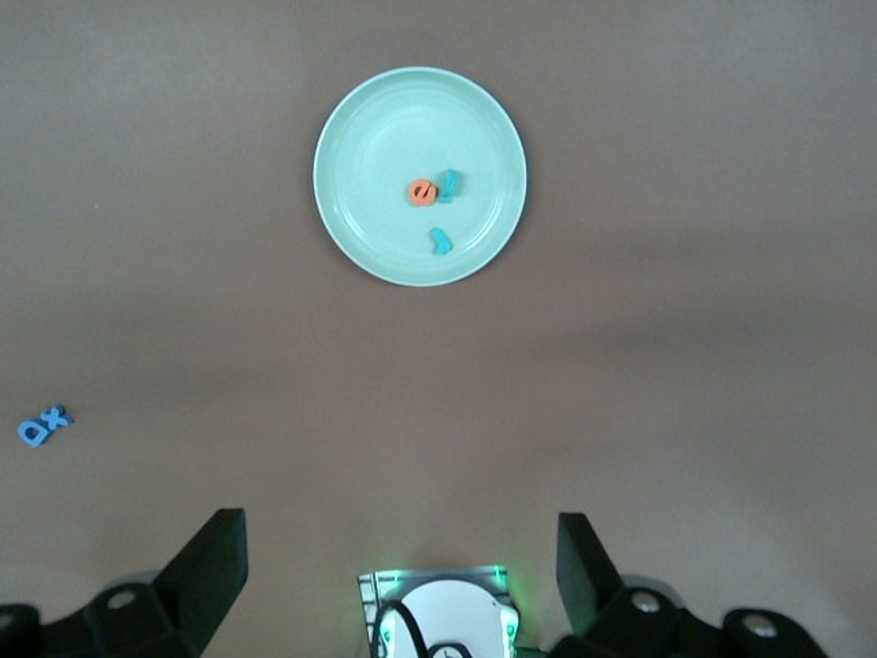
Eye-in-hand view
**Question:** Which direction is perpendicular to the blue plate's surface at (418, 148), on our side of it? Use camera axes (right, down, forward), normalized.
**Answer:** (0.01, 0.36, -0.93)

